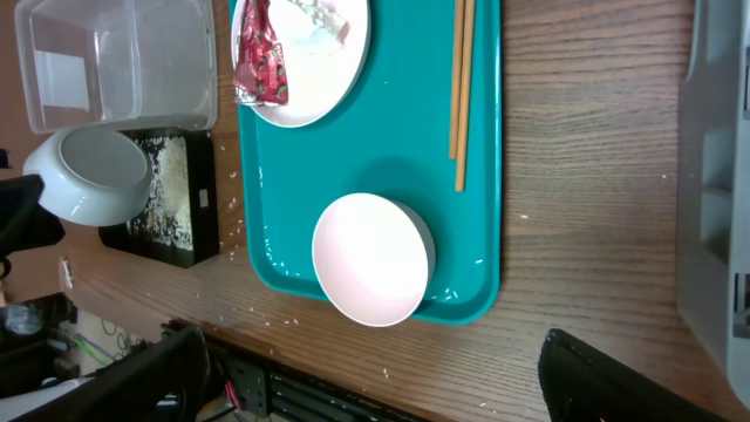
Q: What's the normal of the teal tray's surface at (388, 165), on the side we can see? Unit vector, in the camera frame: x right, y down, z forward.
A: (-0.53, 0.13, -0.84)
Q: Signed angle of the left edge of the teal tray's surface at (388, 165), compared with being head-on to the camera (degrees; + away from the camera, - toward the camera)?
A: 30
